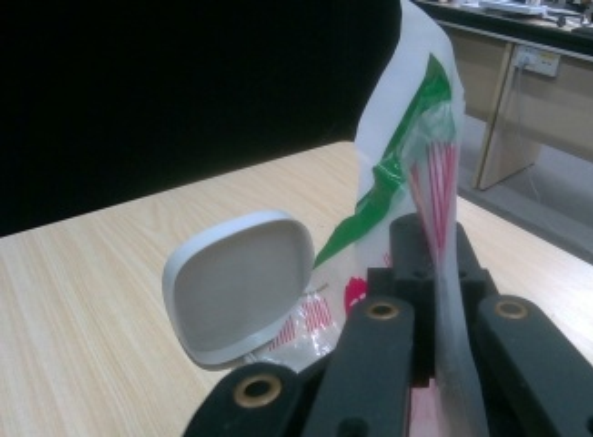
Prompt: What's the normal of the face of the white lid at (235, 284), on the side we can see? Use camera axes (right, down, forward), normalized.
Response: x=0.61, y=0.43, z=-0.66

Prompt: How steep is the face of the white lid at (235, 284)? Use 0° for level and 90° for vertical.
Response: 89°

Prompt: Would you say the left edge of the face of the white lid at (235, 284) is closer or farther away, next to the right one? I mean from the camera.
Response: Closer

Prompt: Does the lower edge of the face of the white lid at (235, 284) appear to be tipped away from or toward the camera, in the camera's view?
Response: Away

